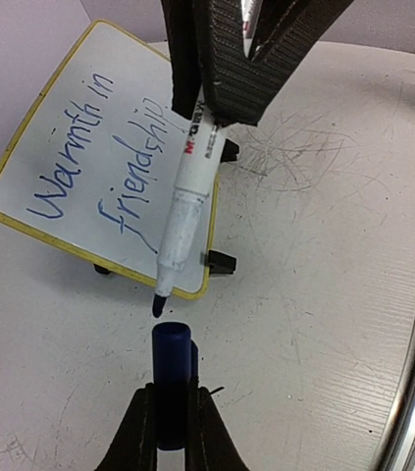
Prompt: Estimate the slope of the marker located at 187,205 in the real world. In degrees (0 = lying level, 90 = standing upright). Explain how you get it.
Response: Ends: upper 218,95; lower 155,316
Axis, lower to upper (right, down, forward): (0.28, -0.95, -0.16)
Up: (-0.24, -0.49, -0.84)
Result: 32°

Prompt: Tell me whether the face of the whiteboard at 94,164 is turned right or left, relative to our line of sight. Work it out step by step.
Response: Normal (right, down, forward): (0.69, -0.30, -0.66)
Result: Right

